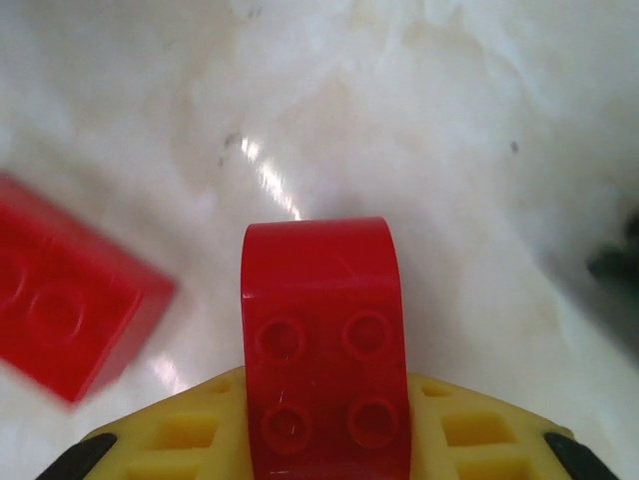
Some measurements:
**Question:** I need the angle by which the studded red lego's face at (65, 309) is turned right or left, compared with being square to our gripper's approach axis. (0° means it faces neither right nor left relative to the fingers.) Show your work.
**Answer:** Normal (right, down, forward): x=-0.04, y=-0.06, z=-1.00
Fingers: x=0.00, y=-0.43, z=0.91
Result: Left by 3 degrees.

